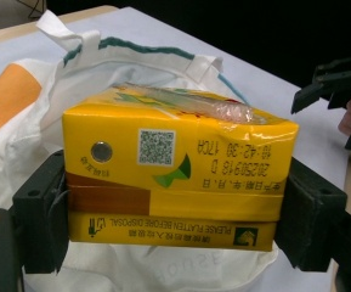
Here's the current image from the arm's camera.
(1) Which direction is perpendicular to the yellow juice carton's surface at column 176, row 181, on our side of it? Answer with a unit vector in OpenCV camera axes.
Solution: x=0.09, y=0.28, z=-0.96
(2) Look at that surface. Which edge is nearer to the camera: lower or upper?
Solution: Upper.
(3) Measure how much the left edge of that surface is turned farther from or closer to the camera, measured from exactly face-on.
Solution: 6° closer.
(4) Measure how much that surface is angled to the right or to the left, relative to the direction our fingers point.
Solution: 2° left.
